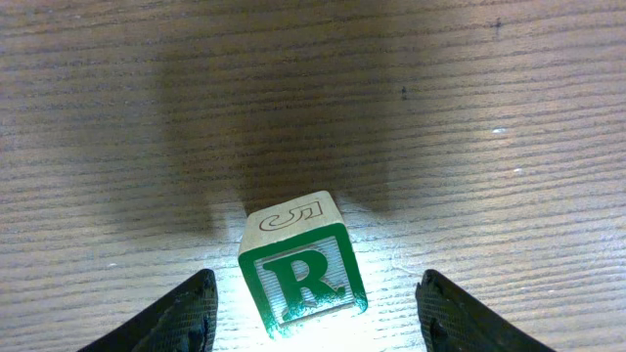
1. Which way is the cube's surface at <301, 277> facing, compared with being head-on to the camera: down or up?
Down.
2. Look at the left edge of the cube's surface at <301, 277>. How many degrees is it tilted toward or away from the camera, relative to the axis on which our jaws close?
Toward by 6°.
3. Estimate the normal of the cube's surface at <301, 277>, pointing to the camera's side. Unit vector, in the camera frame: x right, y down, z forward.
x=0.09, y=0.20, z=-0.98
